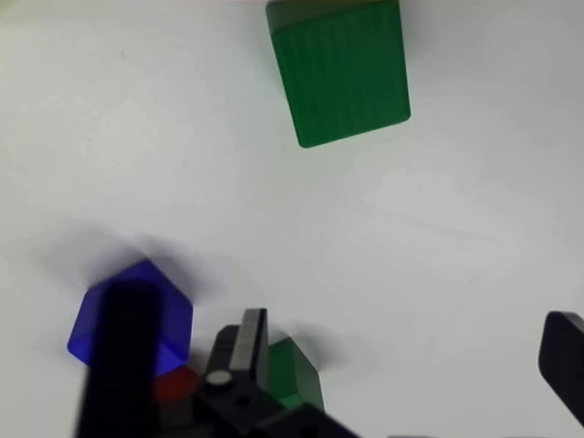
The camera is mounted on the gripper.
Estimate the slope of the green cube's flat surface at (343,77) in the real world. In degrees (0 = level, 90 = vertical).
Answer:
3 deg.
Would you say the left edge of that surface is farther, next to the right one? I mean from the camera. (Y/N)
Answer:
N
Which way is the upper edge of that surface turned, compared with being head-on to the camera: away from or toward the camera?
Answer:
Toward.
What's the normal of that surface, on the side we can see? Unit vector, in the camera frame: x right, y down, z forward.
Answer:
x=0.08, y=0.59, z=-0.81
